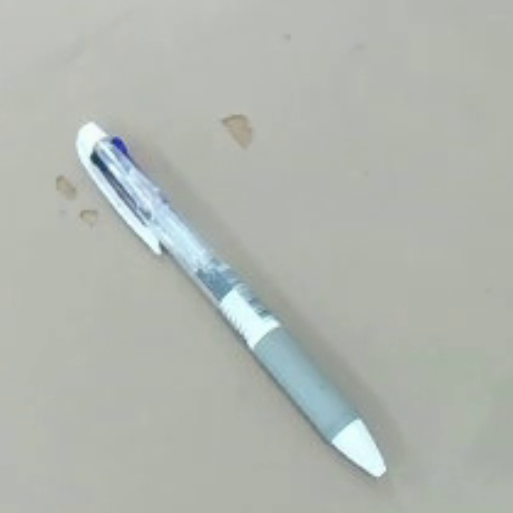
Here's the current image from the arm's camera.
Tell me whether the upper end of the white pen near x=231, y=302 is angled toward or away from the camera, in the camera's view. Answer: away
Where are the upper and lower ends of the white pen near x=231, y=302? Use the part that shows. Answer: x=75, y=133 and x=385, y=471
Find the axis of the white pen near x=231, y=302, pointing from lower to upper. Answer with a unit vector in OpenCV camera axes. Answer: x=-0.64, y=-0.67, z=0.38
